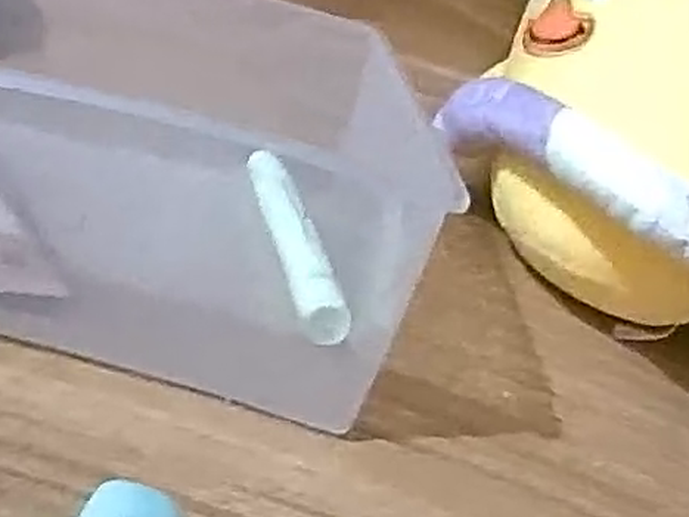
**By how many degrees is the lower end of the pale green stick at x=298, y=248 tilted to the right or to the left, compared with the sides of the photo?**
21 degrees to the right

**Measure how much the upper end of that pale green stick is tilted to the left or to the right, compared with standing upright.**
34 degrees to the left

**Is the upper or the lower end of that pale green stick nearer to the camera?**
The upper end

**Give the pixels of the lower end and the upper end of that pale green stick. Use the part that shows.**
x=334, y=347 and x=257, y=150

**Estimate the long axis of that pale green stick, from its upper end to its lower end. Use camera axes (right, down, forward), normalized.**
x=0.28, y=0.82, z=0.49

